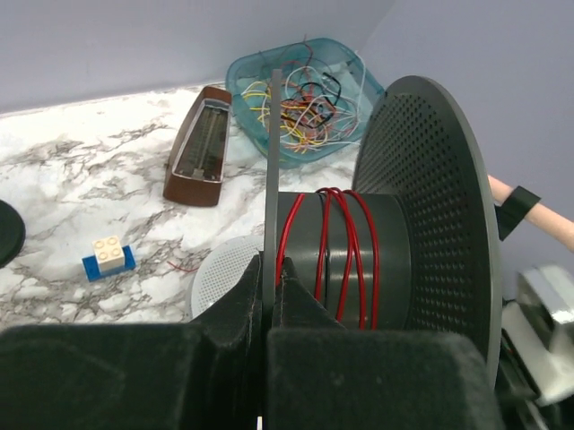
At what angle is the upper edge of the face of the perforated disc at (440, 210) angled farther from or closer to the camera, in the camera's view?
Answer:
5 degrees farther from the camera
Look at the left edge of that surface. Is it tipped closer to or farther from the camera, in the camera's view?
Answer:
farther from the camera
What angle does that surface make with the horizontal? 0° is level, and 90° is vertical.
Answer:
74 degrees
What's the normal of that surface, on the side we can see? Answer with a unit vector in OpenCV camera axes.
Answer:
x=-0.99, y=-0.04, z=-0.11
